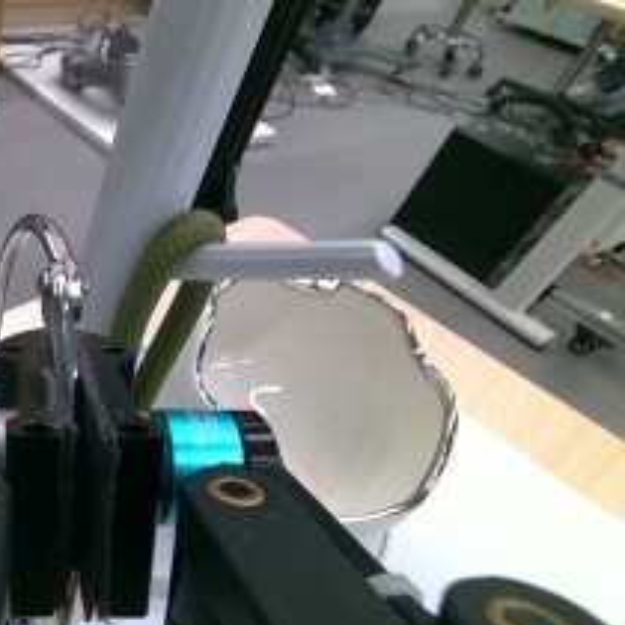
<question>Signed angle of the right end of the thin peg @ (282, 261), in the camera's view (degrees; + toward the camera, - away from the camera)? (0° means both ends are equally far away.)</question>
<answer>32</answer>
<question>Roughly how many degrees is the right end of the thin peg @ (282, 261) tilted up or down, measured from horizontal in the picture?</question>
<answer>1 degree up.</answer>
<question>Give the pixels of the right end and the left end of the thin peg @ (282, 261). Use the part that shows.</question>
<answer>(404, 259) and (174, 262)</answer>
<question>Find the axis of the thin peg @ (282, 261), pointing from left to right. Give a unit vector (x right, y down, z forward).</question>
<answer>[0.88, 0.06, -0.48]</answer>
